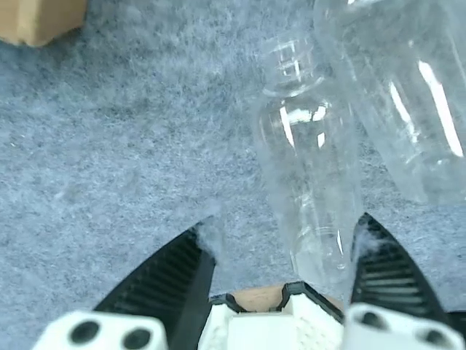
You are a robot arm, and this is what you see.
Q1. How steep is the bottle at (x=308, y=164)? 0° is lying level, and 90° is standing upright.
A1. 0 deg

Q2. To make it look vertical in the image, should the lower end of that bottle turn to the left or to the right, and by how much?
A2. turn it 8 deg left

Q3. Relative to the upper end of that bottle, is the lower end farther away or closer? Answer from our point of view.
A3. farther away

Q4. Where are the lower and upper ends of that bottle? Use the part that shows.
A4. (x=328, y=295) and (x=289, y=33)

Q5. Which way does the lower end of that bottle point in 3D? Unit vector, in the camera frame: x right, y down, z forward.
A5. x=0.24, y=0.82, z=0.51

